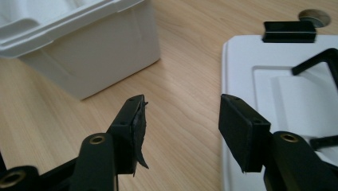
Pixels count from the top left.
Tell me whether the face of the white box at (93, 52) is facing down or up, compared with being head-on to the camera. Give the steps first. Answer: Normal (right, down, forward): x=0.50, y=0.76, z=-0.42
Result: down
